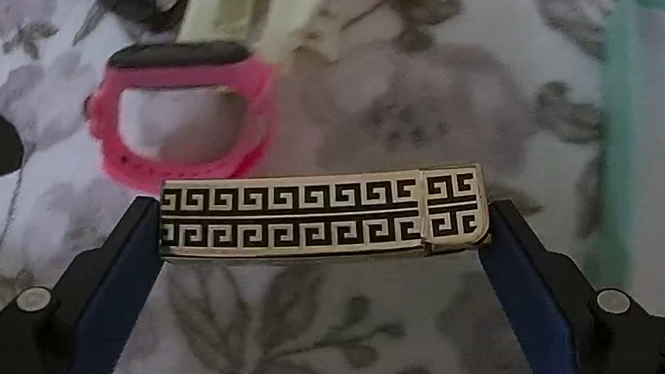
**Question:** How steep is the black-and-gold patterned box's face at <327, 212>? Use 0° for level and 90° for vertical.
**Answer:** 11 deg

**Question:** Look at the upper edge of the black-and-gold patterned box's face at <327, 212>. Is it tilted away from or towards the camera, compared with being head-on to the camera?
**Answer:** away

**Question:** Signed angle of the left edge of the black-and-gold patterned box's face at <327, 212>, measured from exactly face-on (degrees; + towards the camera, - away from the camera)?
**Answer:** -2

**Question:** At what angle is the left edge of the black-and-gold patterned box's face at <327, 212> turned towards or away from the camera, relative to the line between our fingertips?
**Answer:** 3 deg away

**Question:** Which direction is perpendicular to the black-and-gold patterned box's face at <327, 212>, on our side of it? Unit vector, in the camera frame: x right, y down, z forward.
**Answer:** [-0.02, -0.36, -0.93]

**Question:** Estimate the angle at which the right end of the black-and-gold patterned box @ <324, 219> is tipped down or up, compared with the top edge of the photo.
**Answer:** 3 deg up

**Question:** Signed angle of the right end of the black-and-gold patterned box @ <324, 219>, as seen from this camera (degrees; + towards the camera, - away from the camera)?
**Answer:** 2

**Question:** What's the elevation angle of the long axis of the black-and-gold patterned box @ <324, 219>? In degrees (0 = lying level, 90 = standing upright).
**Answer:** 8 deg

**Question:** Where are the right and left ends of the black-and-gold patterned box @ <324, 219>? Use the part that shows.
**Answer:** <488, 206> and <159, 220>

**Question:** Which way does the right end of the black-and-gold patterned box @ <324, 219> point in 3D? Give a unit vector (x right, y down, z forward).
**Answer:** [1.00, -0.05, 0.00]

